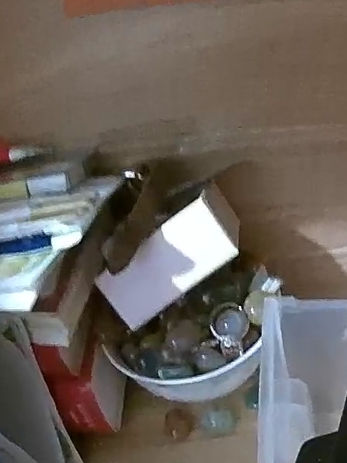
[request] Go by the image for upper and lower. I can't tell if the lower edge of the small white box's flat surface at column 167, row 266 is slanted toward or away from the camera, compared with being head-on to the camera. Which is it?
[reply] away from the camera
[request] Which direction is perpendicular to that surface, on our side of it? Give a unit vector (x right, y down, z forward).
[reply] x=-0.10, y=0.27, z=-0.96
